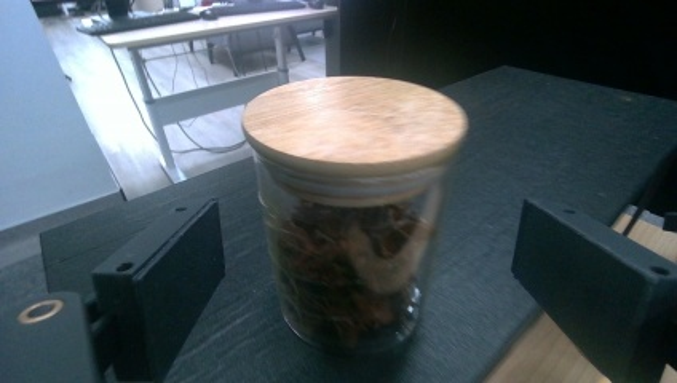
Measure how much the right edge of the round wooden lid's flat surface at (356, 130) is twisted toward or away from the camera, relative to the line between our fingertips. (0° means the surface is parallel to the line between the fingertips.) Toward the camera by 2°
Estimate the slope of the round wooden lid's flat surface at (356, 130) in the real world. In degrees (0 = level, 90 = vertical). 1°
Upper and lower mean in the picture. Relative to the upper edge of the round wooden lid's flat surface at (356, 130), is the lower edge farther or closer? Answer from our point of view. Closer
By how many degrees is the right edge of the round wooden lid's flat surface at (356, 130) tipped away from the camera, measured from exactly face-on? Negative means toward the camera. 0
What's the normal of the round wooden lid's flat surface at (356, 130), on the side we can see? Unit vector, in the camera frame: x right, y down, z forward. [-0.03, -0.82, -0.57]
